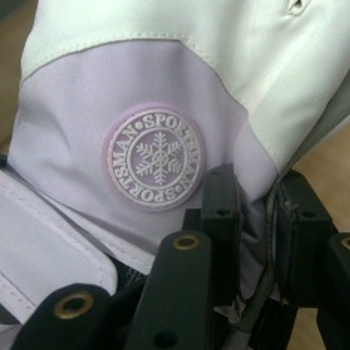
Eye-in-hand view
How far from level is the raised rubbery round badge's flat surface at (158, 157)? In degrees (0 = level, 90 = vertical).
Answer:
50 deg
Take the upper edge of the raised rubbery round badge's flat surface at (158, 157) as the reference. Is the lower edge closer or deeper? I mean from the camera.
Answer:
deeper
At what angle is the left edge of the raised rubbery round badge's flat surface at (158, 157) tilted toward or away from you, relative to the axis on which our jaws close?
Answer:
toward me by 19 deg
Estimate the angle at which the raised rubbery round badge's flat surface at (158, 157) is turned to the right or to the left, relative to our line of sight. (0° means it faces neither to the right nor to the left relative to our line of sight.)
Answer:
to the right by 9 deg
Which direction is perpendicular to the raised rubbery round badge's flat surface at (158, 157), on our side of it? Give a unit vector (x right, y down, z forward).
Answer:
[0.20, 0.21, -0.96]
